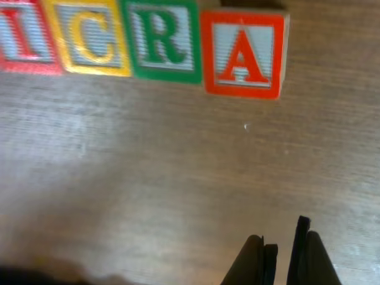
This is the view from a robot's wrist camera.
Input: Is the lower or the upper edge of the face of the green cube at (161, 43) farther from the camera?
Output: Lower.
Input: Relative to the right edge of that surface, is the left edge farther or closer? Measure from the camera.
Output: Farther.
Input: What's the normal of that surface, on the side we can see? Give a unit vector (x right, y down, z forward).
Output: x=-0.36, y=0.48, z=-0.80
